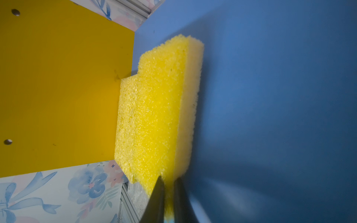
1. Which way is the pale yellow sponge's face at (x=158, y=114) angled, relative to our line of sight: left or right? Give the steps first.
Normal (right, down, forward): x=-0.73, y=-0.02, z=-0.68
Result: Left
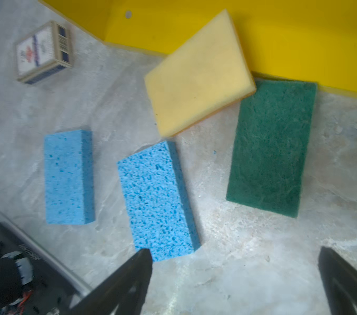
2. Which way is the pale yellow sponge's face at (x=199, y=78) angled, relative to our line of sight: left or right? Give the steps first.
Normal (right, down, forward): x=-0.66, y=0.08, z=-0.75
Result: Left
